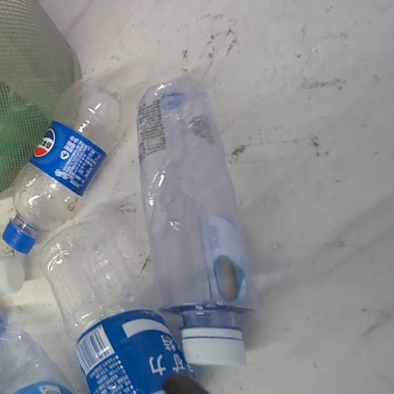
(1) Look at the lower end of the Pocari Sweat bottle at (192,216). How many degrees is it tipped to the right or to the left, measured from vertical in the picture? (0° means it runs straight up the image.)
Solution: 10° to the right
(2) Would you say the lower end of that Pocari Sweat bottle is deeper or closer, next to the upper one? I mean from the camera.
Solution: closer
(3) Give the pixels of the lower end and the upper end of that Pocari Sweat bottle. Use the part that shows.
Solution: (219,365) and (167,82)
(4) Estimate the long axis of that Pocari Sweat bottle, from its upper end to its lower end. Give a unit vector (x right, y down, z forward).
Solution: [0.16, 0.93, -0.33]
